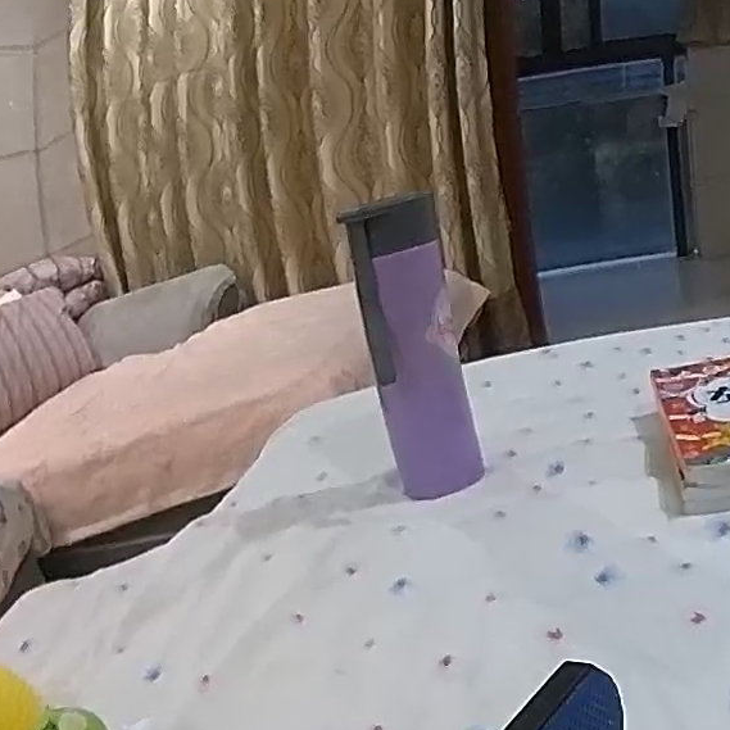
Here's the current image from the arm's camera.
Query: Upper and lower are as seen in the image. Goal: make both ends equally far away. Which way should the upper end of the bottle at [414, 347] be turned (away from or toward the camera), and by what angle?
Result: Turn it away from the camera by 14 deg.
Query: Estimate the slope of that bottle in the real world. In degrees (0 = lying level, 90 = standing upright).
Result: 89 deg.
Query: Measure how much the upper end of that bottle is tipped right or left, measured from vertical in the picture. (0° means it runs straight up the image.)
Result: Left by 12 deg.
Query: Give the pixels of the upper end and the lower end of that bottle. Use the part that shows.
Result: [390, 198] and [450, 494]
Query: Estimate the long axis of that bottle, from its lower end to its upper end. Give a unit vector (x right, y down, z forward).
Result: x=-0.25, y=-0.94, z=-0.24
